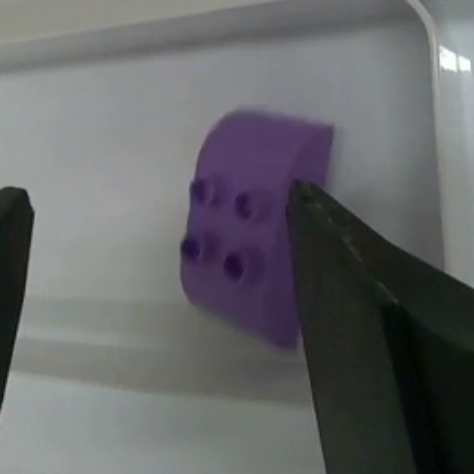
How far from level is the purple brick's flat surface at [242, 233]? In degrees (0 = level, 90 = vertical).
11 degrees
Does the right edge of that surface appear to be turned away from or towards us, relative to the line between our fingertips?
towards us
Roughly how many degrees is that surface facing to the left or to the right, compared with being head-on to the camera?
to the left by 24 degrees
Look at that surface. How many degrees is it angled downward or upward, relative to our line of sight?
upward by 5 degrees
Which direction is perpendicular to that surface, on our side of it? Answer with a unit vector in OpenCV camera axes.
[-0.40, -0.08, -0.91]
